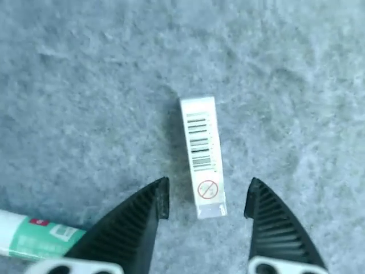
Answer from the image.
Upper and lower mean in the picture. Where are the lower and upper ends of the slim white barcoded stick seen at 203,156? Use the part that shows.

211,217 and 196,97

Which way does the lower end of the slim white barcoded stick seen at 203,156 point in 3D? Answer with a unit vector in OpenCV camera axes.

x=0.14, y=0.95, z=0.26

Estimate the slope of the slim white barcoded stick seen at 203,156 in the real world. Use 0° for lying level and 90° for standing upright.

0°

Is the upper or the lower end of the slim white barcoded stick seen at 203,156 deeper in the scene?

lower

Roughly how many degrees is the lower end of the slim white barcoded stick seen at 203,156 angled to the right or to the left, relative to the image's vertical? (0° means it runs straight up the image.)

right by 7°

